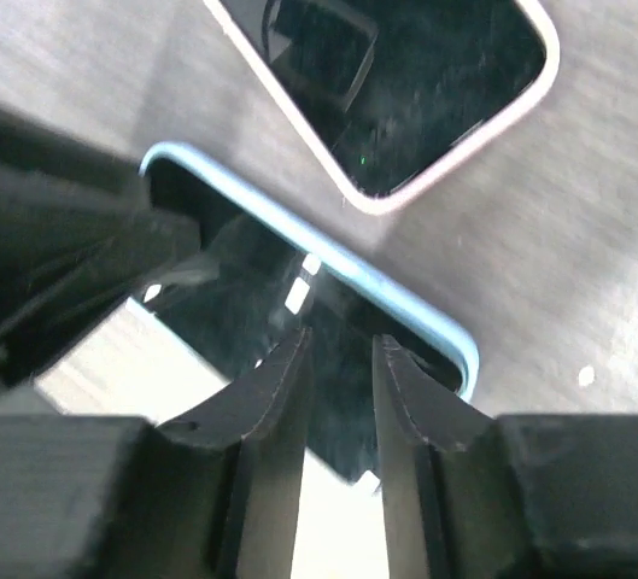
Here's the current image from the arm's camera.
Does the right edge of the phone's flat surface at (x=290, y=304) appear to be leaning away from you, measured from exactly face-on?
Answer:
No
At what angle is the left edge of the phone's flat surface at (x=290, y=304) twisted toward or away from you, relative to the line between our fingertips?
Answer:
20° away
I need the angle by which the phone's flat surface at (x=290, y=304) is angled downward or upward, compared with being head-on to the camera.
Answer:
18° down
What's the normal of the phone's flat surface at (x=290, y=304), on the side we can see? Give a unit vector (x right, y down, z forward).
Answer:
(-0.40, 0.25, -0.88)
